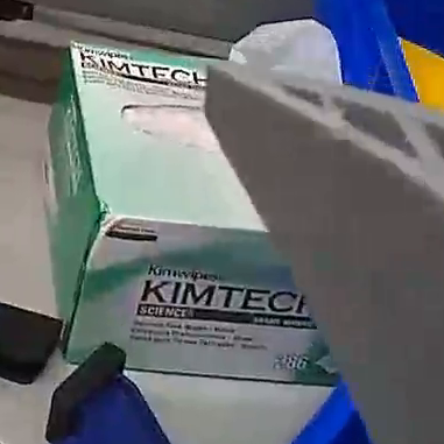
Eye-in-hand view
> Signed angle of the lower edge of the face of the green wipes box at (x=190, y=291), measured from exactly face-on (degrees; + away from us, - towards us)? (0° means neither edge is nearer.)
43
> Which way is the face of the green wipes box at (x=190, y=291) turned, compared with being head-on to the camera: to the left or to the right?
Right.
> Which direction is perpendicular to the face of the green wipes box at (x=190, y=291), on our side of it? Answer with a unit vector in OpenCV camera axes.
(0.20, 0.62, -0.76)
